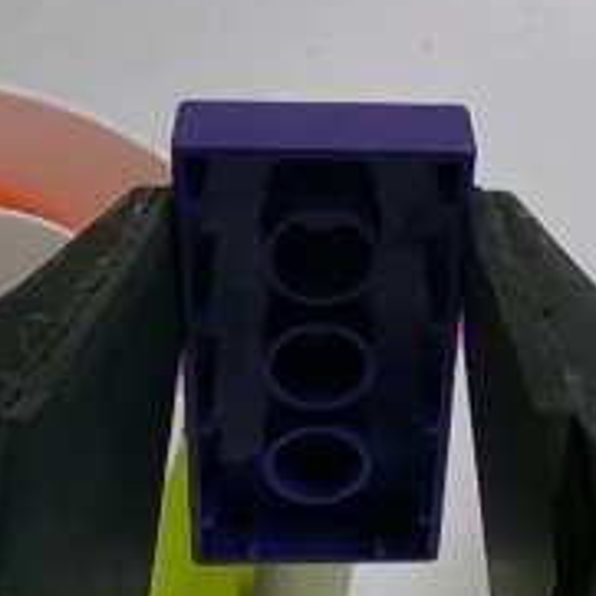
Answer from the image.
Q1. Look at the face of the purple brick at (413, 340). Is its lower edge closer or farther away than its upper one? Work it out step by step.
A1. Normal (right, down, forward): [-0.01, 0.60, -0.80]
Result: Farther away

